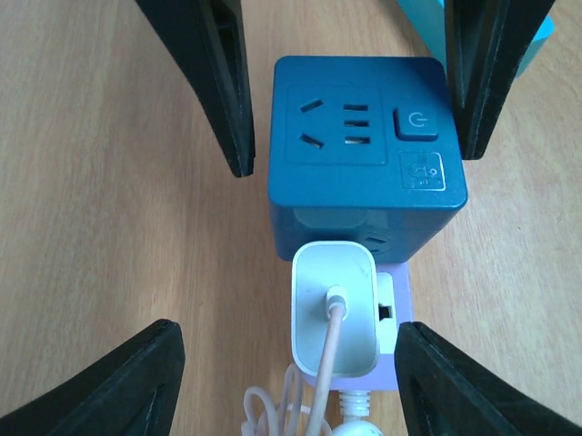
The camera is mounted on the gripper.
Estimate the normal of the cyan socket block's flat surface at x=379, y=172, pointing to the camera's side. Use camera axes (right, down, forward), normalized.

x=-0.02, y=-0.36, z=-0.93

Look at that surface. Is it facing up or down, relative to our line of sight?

up

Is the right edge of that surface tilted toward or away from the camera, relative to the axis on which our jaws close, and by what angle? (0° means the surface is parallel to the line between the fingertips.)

toward by 1°

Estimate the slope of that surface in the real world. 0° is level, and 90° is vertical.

3°

